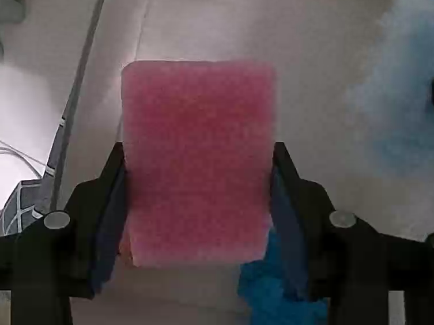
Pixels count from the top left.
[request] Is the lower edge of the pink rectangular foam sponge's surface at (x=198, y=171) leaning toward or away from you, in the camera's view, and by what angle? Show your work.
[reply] Normal (right, down, forward): [0.11, 0.30, -0.95]
Result: 19 degrees away from me
